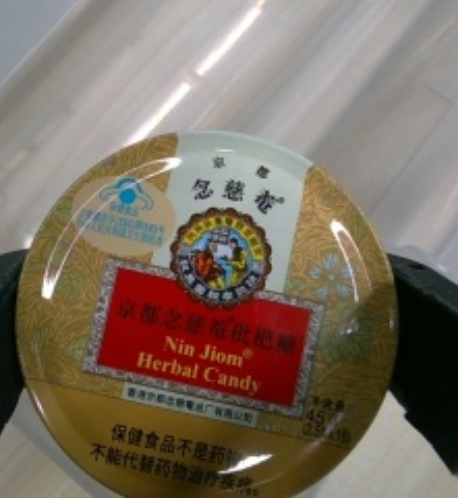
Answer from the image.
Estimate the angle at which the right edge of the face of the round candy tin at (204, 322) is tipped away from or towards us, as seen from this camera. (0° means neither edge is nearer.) away from us by 5°
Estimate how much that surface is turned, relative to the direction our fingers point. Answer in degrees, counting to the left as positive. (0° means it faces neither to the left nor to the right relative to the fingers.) 1
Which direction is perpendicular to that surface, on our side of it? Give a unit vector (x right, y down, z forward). [0.14, -0.04, -0.99]
